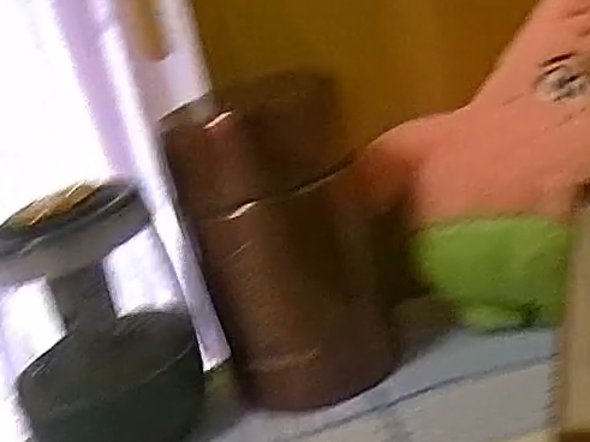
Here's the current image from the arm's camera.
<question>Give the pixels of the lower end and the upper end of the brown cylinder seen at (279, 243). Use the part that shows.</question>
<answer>(325, 404) and (236, 84)</answer>
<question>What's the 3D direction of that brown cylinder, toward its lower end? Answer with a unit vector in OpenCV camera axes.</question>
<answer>x=0.26, y=0.93, z=0.25</answer>
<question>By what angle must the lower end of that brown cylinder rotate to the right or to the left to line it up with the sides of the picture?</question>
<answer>turn it 16° left</answer>
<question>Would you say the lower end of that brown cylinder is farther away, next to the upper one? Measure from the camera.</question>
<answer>yes</answer>
